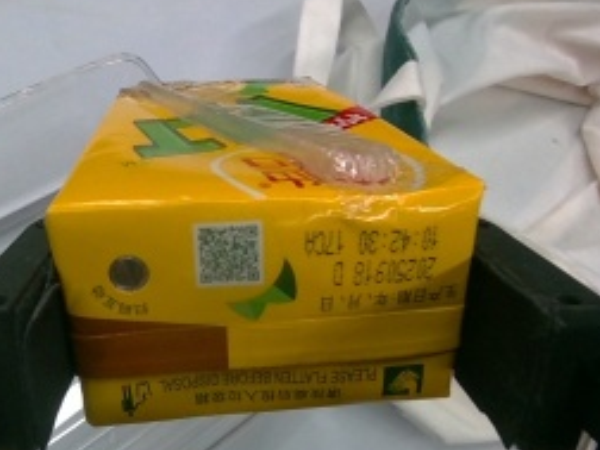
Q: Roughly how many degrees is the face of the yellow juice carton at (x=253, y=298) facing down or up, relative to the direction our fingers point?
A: Down by 2°
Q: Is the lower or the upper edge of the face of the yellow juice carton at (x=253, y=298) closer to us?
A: The upper edge
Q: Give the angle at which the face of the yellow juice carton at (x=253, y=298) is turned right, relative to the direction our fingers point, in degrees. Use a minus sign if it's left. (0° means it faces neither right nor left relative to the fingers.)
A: 2
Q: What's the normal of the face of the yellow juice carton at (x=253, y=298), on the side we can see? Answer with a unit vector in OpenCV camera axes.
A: (0.20, 0.36, -0.91)
